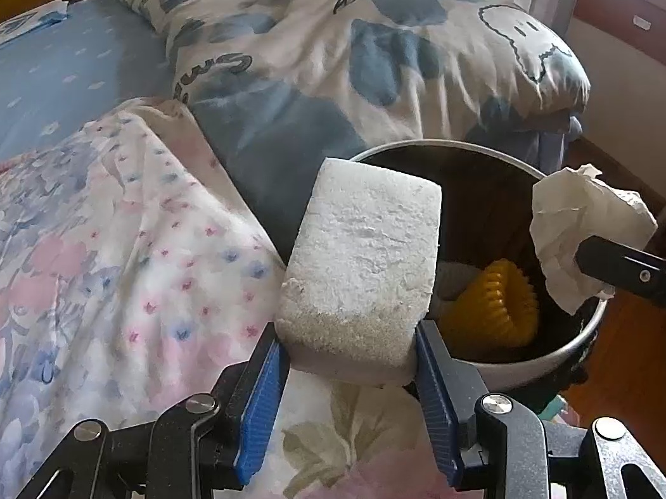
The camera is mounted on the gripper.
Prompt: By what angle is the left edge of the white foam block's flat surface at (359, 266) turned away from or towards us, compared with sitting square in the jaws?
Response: 8 deg towards us.

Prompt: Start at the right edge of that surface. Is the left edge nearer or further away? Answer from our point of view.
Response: Nearer.

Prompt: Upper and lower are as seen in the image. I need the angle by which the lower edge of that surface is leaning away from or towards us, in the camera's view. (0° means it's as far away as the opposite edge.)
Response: 30 deg towards us.

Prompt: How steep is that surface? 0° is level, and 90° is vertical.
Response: 11 deg.

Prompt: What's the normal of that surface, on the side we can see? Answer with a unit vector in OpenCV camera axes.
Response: x=0.12, y=-0.53, z=-0.84

